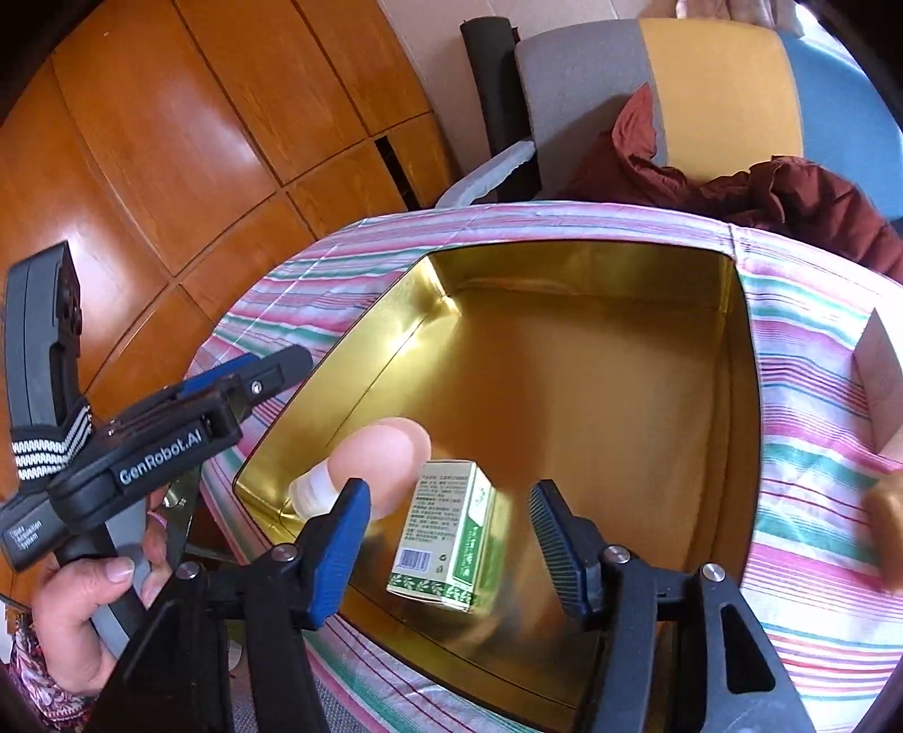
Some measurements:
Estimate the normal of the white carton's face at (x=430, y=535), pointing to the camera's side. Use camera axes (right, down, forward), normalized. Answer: [-0.38, -0.68, -0.63]
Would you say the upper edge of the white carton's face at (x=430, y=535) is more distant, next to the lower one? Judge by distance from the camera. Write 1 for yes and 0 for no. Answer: 1
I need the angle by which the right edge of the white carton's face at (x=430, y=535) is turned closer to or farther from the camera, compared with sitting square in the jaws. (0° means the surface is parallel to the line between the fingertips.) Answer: Closer by 23 deg
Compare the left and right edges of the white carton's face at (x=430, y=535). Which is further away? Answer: Left
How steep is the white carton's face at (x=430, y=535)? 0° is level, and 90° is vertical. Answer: 2 deg
